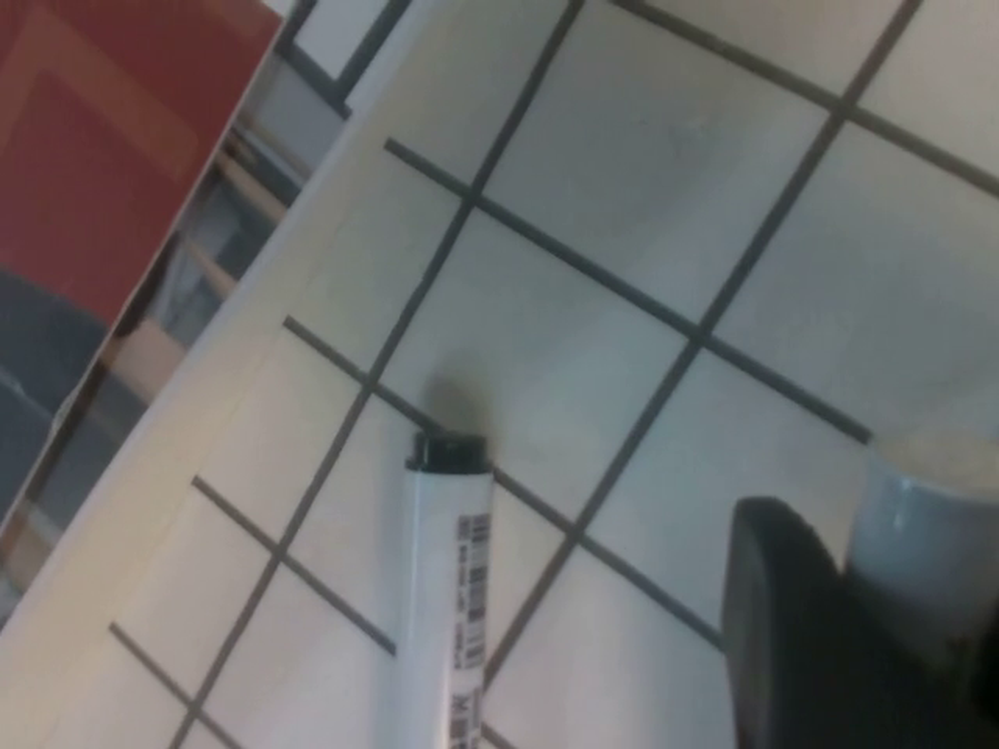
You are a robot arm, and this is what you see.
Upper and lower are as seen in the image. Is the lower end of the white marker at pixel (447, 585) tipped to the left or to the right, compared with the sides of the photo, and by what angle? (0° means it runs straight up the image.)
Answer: Left by 2°
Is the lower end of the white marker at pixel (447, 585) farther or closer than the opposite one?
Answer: Farther
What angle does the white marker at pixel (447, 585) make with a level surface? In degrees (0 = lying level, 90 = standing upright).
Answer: 3°
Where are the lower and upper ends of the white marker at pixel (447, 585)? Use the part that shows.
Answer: (440, 748) and (453, 434)
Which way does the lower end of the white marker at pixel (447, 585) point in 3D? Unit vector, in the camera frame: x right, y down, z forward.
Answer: (-0.04, 1.00, 0.08)
